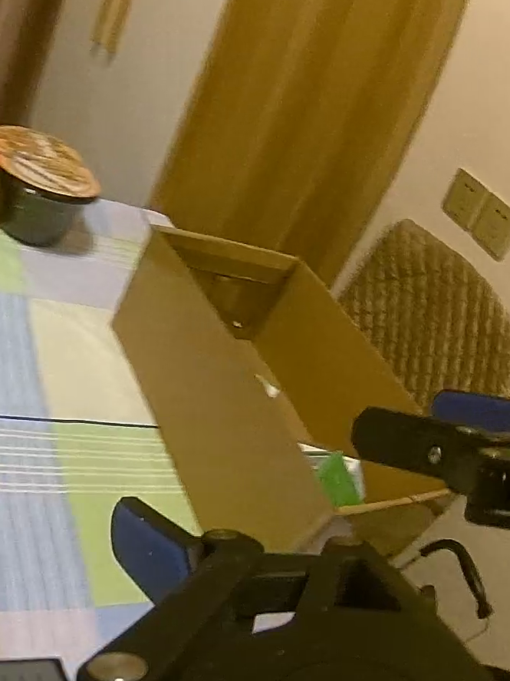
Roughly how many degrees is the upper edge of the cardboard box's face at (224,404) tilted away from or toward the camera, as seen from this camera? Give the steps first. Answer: Normal (right, down, forward): x=-0.74, y=-0.06, z=-0.67
Result: away by 1 degree
